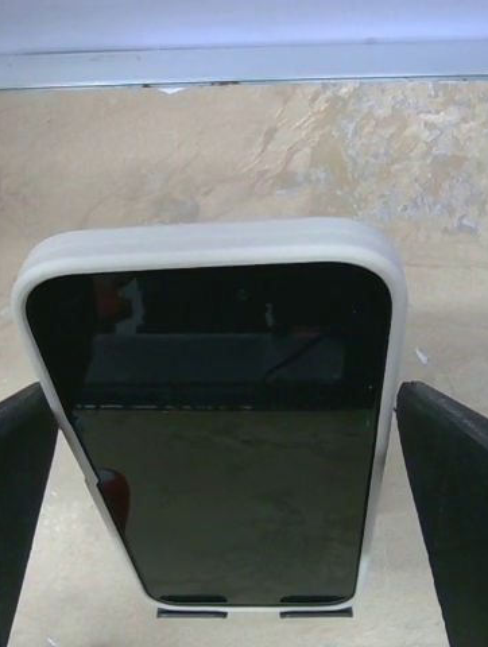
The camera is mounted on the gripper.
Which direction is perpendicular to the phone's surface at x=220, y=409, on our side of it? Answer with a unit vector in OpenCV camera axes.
[-0.02, 0.66, -0.75]

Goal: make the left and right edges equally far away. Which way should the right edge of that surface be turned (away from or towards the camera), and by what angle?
turn it away from the camera by 4 deg

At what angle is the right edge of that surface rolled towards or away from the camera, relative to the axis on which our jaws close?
towards the camera by 2 deg

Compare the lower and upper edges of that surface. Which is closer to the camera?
the upper edge

